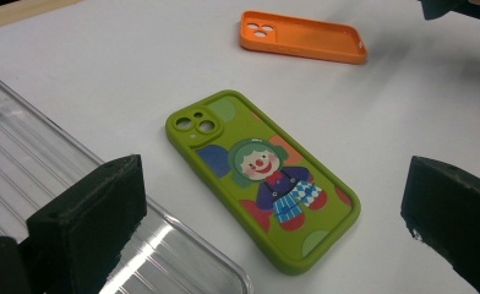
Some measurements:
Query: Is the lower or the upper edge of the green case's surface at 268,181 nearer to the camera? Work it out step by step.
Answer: Normal (right, down, forward): x=0.08, y=-0.62, z=-0.78
Result: Lower
